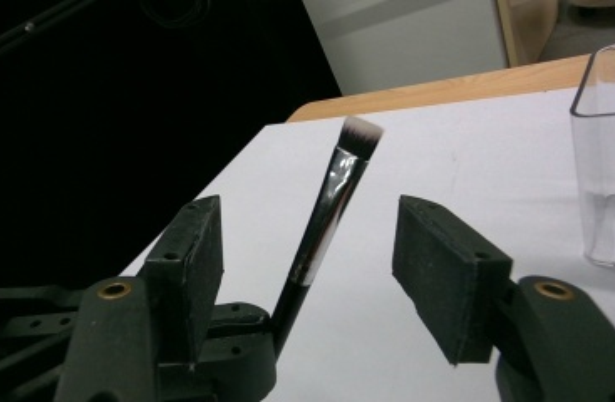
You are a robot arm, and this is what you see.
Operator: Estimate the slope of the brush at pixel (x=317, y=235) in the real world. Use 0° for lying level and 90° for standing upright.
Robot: 42 deg
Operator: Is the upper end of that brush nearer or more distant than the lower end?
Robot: Nearer
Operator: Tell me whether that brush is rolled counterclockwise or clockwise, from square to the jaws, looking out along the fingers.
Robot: CW
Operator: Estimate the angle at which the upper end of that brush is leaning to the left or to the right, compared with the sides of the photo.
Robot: 23 deg right
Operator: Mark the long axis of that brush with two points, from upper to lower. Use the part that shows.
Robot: (x=365, y=120) and (x=268, y=353)
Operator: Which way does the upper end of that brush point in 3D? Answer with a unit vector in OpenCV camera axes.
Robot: (0.34, -0.87, -0.35)
